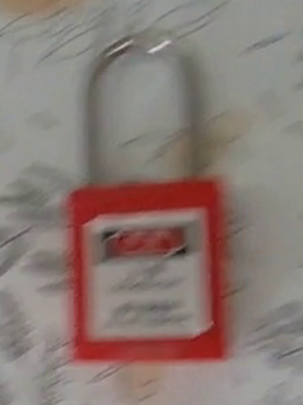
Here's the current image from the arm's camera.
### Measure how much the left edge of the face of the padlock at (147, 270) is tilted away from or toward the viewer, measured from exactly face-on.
away by 3 degrees

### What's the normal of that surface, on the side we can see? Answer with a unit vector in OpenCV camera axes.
x=-0.06, y=-0.18, z=-0.98

